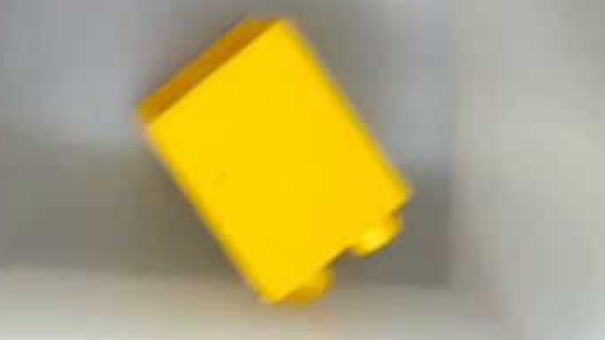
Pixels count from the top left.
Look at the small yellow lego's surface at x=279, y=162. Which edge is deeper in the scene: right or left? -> right
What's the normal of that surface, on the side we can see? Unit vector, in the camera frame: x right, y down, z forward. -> (0.22, 0.13, -0.97)
